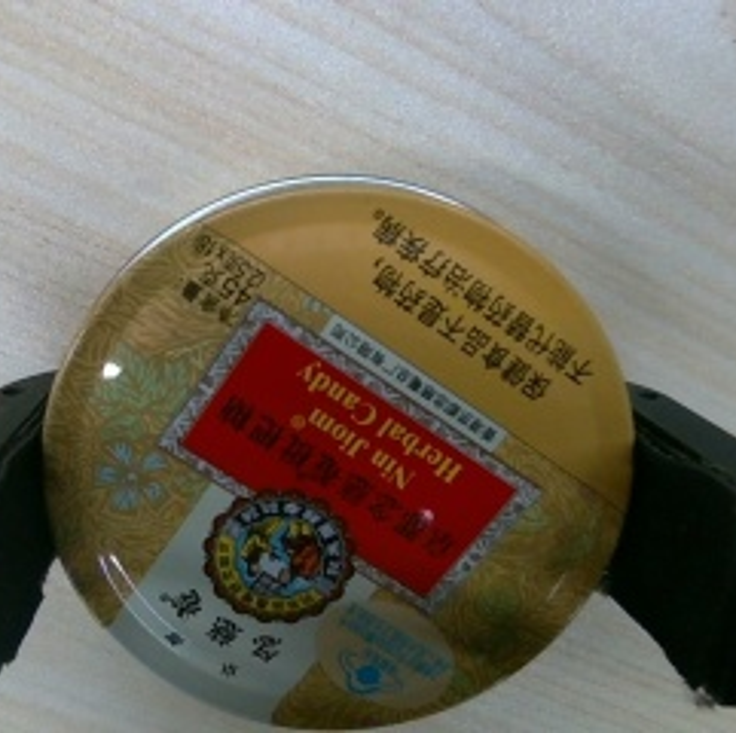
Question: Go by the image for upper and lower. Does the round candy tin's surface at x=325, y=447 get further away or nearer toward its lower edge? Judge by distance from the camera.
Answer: further away

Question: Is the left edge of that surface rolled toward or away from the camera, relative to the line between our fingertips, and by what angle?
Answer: 1° away from the camera

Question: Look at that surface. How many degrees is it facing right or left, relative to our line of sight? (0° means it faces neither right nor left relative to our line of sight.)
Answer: 5° right

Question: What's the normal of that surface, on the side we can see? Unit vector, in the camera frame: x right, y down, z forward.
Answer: (0.15, 0.25, -0.96)

